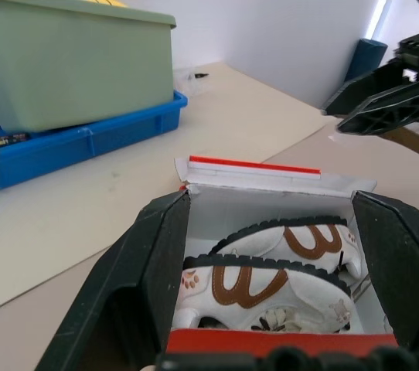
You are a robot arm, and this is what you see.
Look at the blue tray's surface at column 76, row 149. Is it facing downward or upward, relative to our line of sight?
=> Downward.
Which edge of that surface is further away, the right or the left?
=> The right edge.
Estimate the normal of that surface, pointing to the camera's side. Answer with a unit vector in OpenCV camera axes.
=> (0.66, 0.63, -0.41)
